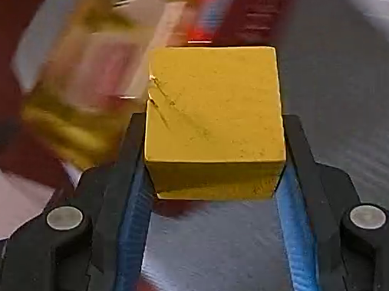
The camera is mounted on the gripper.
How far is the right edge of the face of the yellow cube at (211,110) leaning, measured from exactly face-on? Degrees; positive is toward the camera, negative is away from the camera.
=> 2
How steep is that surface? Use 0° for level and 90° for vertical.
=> 37 deg
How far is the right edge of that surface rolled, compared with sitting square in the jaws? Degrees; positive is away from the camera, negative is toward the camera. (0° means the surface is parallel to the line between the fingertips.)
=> -3
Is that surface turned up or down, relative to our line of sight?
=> Up
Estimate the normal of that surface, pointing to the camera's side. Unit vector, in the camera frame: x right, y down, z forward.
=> x=-0.07, y=-0.36, z=-0.93
